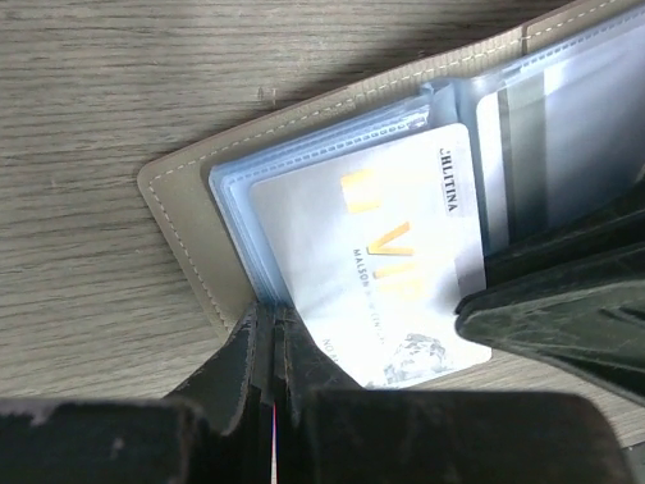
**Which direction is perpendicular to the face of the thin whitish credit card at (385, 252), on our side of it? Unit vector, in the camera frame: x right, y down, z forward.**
[0.07, 0.54, -0.84]

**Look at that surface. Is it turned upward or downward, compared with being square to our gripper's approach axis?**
upward

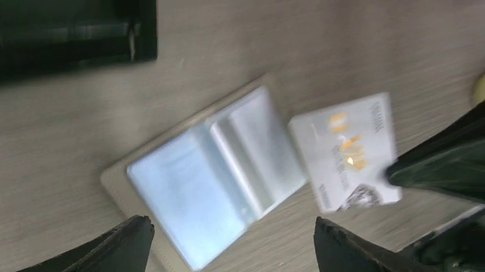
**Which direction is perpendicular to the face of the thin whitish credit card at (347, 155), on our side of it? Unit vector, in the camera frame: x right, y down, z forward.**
[-0.09, 0.38, -0.92]

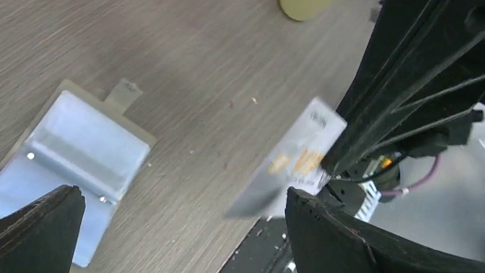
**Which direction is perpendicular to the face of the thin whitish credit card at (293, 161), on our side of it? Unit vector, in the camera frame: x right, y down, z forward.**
[0.54, 0.58, -0.61]

